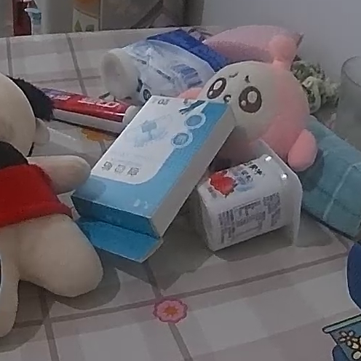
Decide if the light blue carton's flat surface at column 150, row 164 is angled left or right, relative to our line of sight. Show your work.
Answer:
Normal (right, down, forward): [-0.27, -0.63, -0.73]
Result: left
